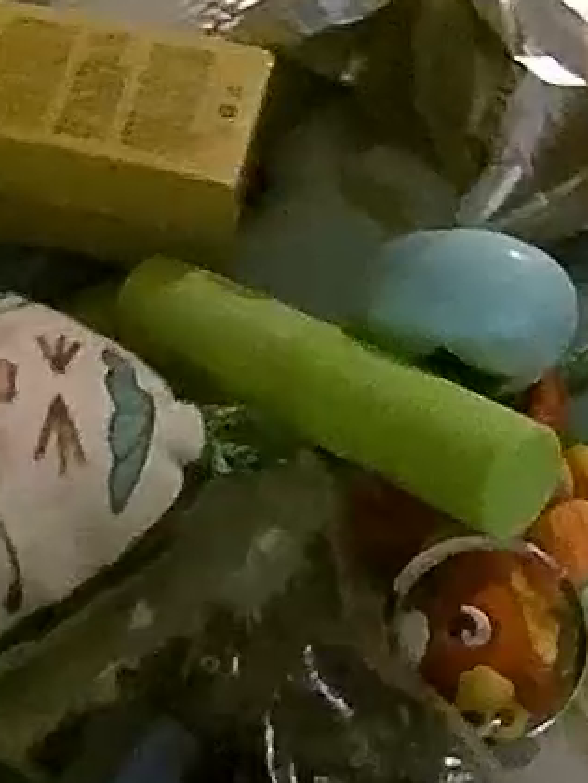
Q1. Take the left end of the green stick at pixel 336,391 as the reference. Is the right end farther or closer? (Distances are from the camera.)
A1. Closer.

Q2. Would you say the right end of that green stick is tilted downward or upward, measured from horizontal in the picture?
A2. Downward.

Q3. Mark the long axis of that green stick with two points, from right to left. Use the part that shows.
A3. 550,501 and 123,280

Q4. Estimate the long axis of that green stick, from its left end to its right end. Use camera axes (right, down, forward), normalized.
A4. [0.71, 0.38, -0.59]

